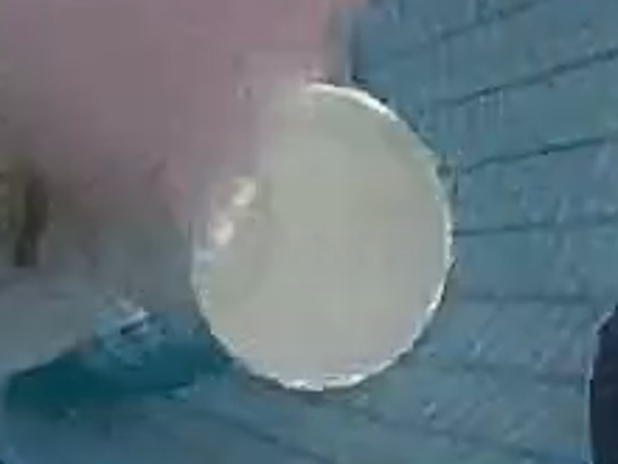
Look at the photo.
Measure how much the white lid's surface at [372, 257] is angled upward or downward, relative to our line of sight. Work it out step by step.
Normal (right, down, forward): (0.37, 0.01, -0.93)
Result: 1 deg downward.
